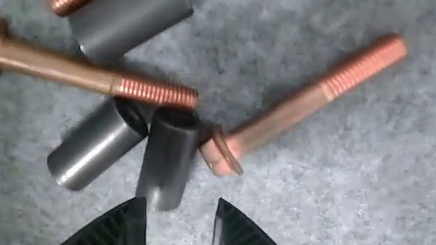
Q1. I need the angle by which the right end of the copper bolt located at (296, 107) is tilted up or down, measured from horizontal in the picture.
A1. up by 31°

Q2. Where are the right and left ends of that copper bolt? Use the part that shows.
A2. (404, 42) and (206, 162)

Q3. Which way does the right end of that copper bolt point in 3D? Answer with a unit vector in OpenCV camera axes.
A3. [0.85, -0.53, 0.00]

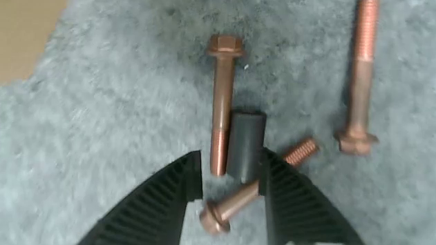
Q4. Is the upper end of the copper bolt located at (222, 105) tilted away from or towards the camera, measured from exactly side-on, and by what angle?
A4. towards by 16°

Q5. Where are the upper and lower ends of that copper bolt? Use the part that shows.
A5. (226, 35) and (217, 175)

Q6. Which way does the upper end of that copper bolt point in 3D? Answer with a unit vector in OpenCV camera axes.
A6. [0.06, -0.95, -0.31]

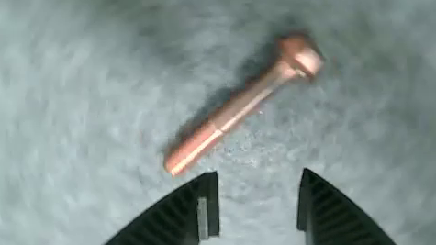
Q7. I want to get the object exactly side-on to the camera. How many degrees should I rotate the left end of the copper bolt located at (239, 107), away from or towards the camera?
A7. turn it towards the camera by 12°

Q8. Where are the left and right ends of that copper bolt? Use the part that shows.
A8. (166, 170) and (312, 44)

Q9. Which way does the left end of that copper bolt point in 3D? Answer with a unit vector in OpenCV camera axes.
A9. [-0.73, 0.63, 0.27]

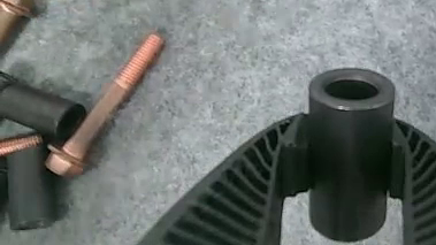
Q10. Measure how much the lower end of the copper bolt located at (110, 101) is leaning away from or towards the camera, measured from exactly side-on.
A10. towards by 1°

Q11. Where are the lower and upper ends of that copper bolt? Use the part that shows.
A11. (57, 174) and (159, 36)

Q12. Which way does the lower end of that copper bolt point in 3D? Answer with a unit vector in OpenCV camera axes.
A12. [-0.52, 0.85, -0.08]

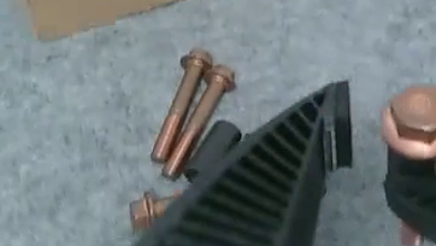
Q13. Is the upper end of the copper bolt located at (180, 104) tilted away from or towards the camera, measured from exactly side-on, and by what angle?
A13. away by 30°

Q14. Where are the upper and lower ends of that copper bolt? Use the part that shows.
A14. (201, 49) and (158, 162)

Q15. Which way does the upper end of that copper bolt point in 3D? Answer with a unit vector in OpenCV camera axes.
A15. [0.24, -0.84, 0.49]

